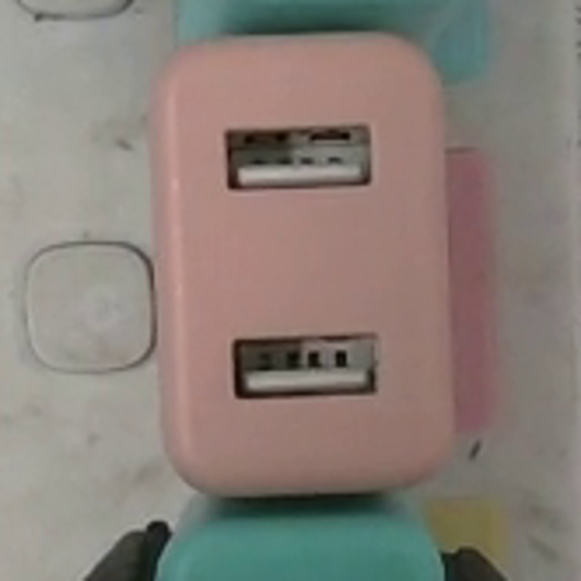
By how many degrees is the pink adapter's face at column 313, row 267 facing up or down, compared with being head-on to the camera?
4° up
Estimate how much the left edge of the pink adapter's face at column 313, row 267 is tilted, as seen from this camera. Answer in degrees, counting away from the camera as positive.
-2
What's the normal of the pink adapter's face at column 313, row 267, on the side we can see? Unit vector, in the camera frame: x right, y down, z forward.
(0.03, -0.05, -1.00)
